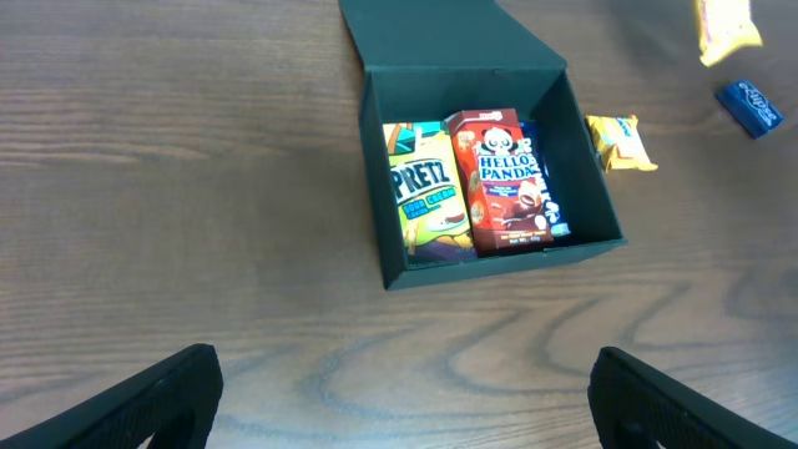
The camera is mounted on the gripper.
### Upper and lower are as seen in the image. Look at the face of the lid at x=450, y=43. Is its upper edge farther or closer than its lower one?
Farther.

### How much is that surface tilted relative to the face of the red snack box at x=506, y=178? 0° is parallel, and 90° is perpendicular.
26°.

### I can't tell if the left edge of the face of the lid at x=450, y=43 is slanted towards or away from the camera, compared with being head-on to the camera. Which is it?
Towards.

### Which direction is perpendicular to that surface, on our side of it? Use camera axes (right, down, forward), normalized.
(0.09, -0.69, -0.71)

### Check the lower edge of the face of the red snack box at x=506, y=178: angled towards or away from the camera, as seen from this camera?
Towards.

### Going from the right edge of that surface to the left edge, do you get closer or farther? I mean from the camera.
Closer.

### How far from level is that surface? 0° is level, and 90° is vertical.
1°.

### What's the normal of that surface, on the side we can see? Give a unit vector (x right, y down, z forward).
(0.17, -0.31, -0.94)

